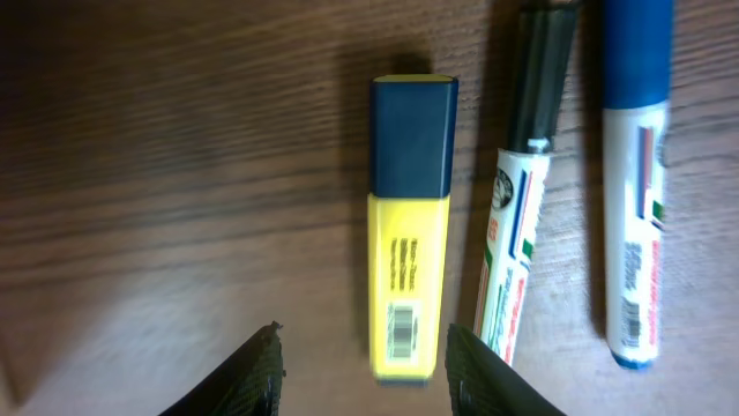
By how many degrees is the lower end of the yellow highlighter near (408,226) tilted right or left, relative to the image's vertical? 2° left
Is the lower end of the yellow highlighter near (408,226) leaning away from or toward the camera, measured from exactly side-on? away
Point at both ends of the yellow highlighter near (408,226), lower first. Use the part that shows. (401,382) and (413,75)
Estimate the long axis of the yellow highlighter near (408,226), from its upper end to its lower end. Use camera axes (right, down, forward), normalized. (0.01, 0.91, 0.42)
